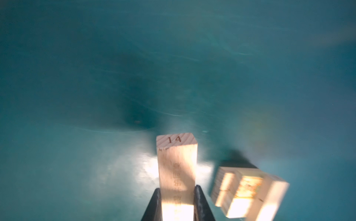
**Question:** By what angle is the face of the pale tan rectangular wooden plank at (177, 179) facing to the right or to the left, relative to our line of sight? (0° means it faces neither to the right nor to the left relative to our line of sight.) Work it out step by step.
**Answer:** Normal (right, down, forward): x=0.13, y=0.25, z=-0.96
Result: to the right by 10 deg

